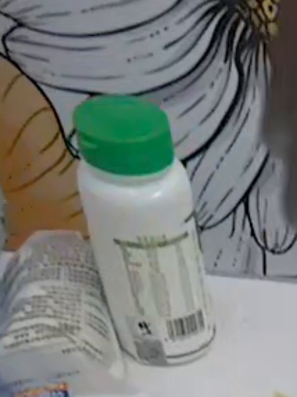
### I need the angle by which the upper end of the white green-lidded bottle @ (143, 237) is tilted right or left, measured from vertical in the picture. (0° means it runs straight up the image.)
10° left

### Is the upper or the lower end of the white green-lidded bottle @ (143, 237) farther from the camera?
The lower end

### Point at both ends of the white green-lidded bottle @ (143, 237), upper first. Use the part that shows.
(118, 97) and (166, 364)

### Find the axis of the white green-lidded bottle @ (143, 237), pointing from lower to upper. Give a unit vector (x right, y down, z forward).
x=-0.07, y=-0.91, z=-0.42

